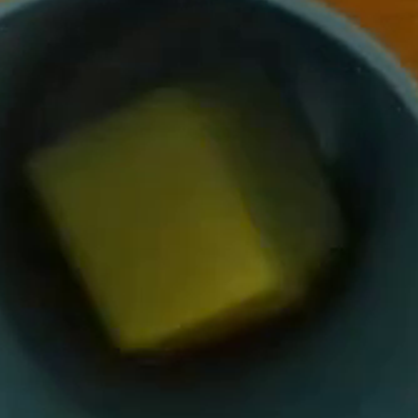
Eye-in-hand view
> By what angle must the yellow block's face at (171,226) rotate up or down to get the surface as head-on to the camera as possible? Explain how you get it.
Normal (right, down, forward): (-0.20, 0.09, -0.98)
Result: Turn it up by 6°
